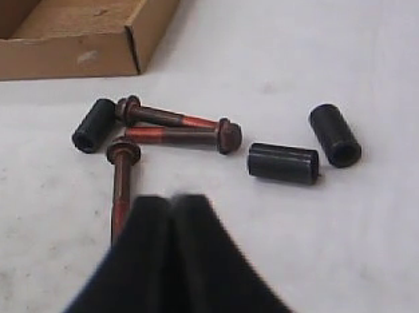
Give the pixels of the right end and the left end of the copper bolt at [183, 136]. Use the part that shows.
[241, 137] and [125, 135]
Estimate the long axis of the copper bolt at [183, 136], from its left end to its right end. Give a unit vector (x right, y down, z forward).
[0.88, 0.03, -0.48]
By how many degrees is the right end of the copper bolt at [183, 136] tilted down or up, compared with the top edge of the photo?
down by 1 degree
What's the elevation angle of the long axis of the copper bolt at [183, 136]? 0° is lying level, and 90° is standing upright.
6 degrees
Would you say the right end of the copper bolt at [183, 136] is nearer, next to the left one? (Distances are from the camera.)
yes
